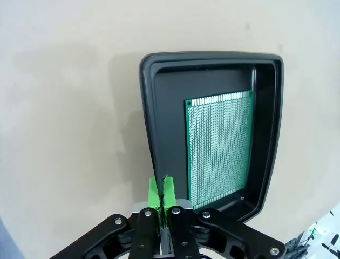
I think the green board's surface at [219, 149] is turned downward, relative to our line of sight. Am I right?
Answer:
Yes.
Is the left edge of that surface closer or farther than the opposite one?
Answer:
Closer.
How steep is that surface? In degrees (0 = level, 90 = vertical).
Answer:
6°.
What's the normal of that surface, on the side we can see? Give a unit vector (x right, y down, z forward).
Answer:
x=0.38, y=0.29, z=-0.88
